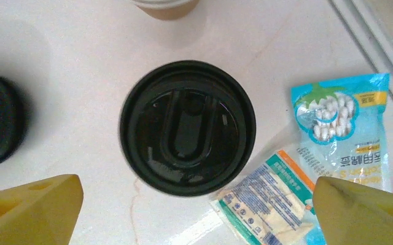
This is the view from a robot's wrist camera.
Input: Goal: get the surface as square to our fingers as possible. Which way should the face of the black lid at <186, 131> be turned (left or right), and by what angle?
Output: Turn it left by 6 deg
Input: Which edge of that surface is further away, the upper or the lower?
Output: The lower edge
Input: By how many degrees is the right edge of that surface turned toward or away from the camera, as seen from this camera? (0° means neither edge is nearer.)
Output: Away from the camera by 3 deg
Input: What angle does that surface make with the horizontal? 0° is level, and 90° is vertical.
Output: 9 deg
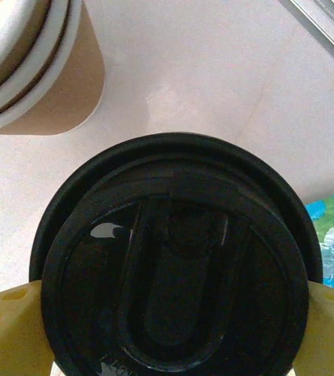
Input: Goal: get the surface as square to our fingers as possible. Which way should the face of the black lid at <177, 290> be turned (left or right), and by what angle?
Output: Turn it right by 3 deg
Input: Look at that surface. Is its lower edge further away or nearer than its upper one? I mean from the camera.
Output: Further away
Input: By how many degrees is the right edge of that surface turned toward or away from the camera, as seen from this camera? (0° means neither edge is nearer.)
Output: Toward the camera by 2 deg
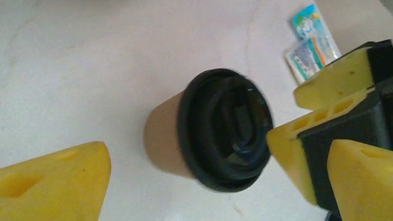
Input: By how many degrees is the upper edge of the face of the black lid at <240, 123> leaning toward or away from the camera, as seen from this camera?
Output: Away from the camera by 3 deg
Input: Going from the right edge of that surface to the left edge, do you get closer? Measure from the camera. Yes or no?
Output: Yes
